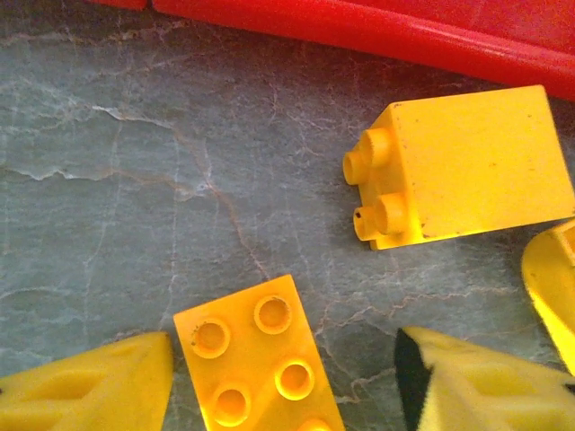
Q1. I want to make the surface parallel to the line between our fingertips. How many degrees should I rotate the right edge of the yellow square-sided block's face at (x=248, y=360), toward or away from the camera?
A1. turn it 4 deg toward the camera

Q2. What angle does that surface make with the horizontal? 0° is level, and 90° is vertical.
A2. 3 deg

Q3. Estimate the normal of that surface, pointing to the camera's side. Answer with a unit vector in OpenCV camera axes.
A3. [0.06, -0.18, -0.98]

